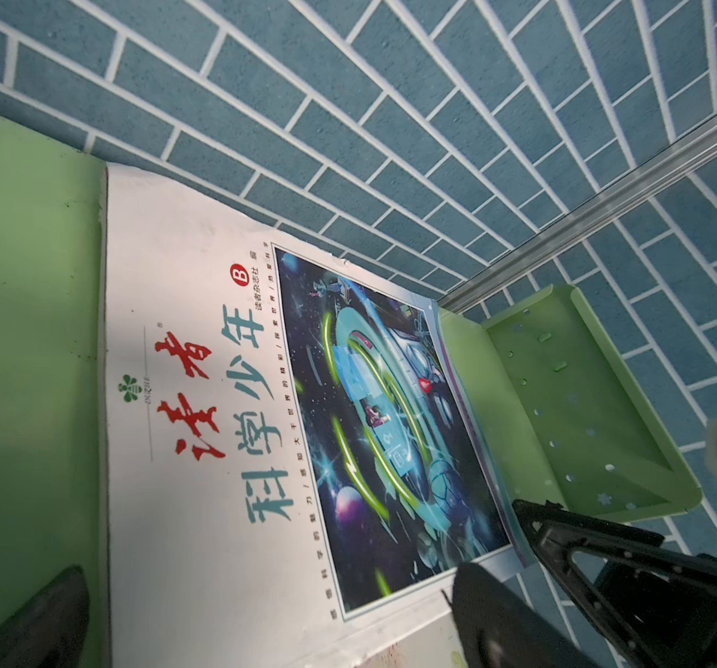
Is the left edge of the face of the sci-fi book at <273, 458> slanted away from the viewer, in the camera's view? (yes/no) No
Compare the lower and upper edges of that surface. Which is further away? Upper
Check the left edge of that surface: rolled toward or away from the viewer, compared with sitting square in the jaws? Toward
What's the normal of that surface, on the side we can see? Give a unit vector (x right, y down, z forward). [0.73, -0.47, -0.50]
